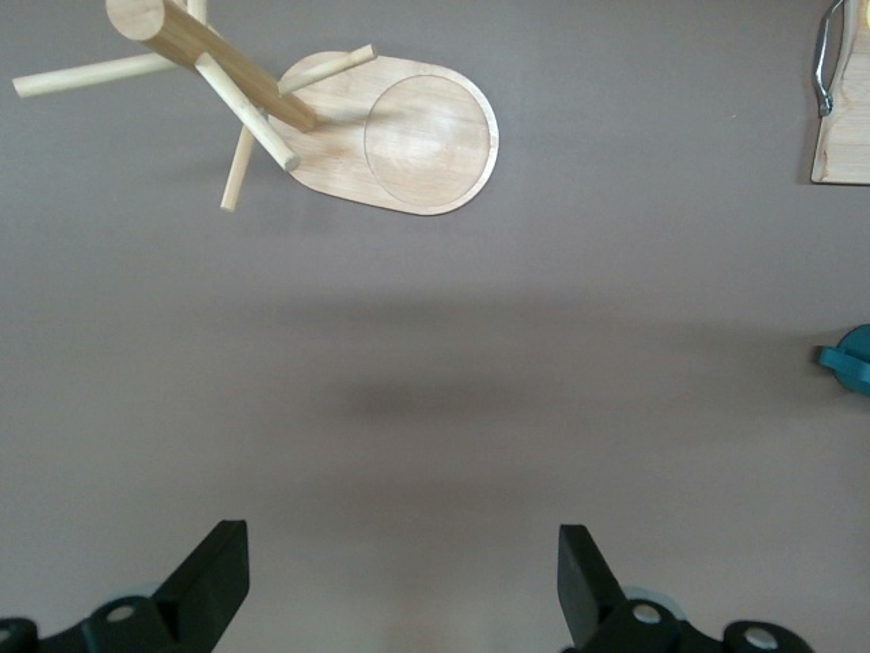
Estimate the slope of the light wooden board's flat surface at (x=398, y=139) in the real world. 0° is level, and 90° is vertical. 1 deg
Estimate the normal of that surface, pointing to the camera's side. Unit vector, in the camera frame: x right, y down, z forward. [0.02, 0.24, -0.97]
